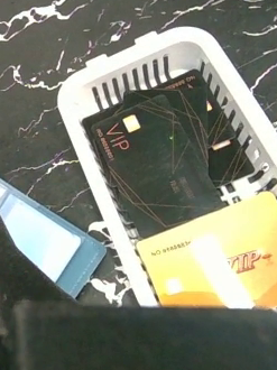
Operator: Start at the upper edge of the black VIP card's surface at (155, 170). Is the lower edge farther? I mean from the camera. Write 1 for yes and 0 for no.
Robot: 0
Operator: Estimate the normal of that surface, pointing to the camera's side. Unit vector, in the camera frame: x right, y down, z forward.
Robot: x=-0.05, y=-0.26, z=-0.96
